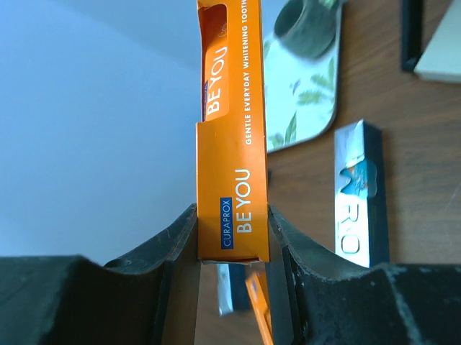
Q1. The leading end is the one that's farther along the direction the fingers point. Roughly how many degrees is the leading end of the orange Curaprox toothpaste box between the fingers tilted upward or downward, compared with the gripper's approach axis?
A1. Upward by 27 degrees.

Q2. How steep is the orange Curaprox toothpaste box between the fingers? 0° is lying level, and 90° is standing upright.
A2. 7 degrees.

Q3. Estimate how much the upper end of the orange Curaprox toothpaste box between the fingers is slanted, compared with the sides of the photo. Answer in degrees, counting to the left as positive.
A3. 1

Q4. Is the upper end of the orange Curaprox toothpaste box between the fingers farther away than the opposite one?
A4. Yes.

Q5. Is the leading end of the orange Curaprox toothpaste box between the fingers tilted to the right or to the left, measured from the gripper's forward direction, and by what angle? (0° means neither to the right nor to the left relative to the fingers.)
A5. To the left by 1 degree.

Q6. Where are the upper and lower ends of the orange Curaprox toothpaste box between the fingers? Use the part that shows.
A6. (227, 0) and (231, 263)

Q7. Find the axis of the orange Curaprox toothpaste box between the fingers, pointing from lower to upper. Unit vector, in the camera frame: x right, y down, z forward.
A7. (-0.02, -0.97, 0.23)

